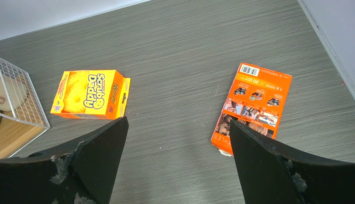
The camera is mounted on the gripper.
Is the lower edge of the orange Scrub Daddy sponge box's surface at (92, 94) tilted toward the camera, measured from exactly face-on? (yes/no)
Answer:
yes
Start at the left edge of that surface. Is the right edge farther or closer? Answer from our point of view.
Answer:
closer
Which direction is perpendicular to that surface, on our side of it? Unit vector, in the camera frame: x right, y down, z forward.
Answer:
[-0.20, -0.34, -0.92]
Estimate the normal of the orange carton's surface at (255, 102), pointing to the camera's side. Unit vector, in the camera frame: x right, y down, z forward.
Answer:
[-0.18, -0.34, -0.92]
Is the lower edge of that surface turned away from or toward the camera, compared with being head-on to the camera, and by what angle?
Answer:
20 degrees toward the camera
